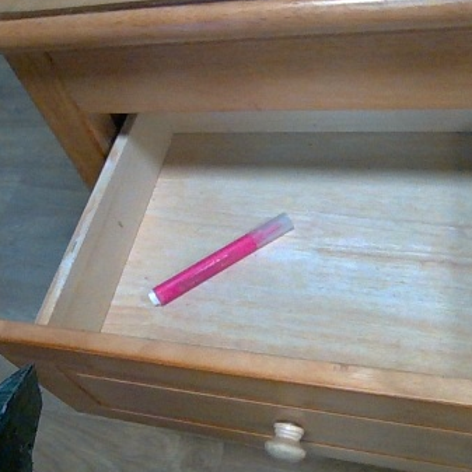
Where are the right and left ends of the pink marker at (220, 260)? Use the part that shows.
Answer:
(290, 219) and (150, 300)
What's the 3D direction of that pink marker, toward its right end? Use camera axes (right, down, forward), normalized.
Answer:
(0.86, -0.50, 0.14)
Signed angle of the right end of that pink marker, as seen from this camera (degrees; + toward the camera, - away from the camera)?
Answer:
-6
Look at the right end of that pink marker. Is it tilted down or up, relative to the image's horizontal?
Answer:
up
